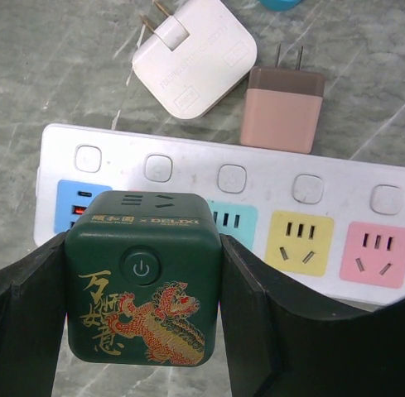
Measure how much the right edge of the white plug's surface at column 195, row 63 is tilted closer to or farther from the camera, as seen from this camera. Closer to the camera by 2°.
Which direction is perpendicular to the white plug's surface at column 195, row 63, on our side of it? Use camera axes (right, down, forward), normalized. x=-0.02, y=0.10, z=-0.99
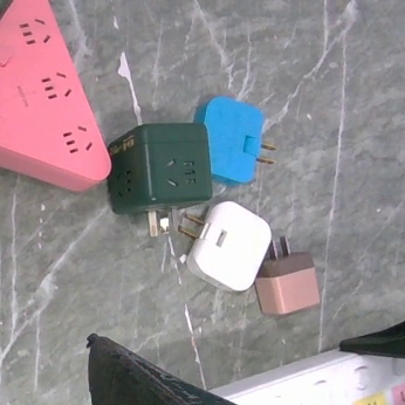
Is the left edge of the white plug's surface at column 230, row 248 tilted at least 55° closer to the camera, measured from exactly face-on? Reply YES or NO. NO
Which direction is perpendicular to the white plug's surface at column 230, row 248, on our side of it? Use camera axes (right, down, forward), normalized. x=0.56, y=-0.16, z=-0.81
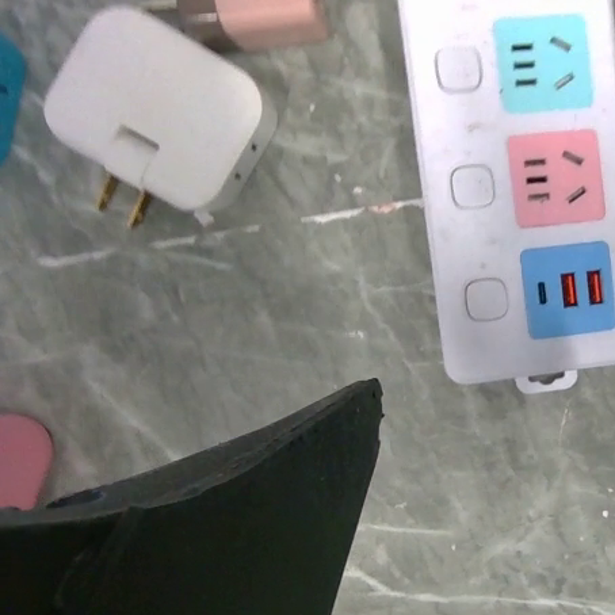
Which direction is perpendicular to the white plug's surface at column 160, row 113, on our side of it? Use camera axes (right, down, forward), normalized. x=-0.29, y=0.08, z=-0.95
